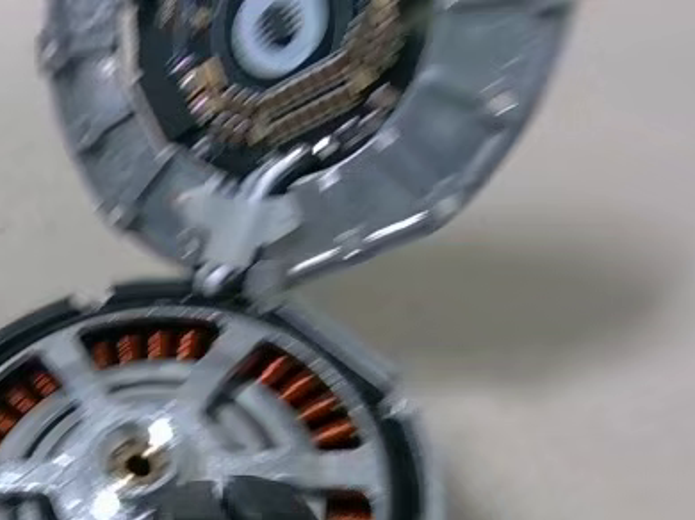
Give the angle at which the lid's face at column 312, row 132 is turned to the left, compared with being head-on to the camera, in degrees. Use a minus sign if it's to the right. 6
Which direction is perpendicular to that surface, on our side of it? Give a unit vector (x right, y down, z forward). x=-0.04, y=0.01, z=-1.00
